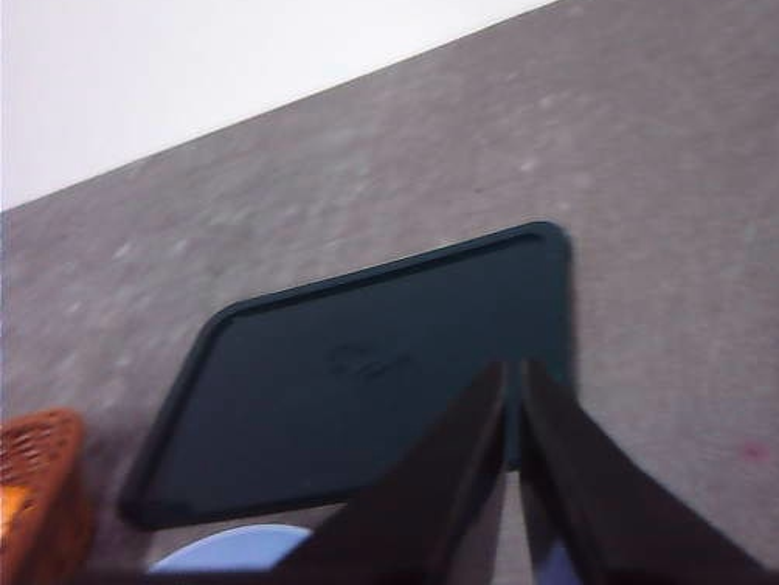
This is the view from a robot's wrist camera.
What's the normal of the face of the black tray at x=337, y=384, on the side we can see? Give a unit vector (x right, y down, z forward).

x=-0.47, y=-0.66, z=-0.58

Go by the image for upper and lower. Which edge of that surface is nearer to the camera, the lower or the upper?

lower

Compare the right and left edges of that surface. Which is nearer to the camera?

right

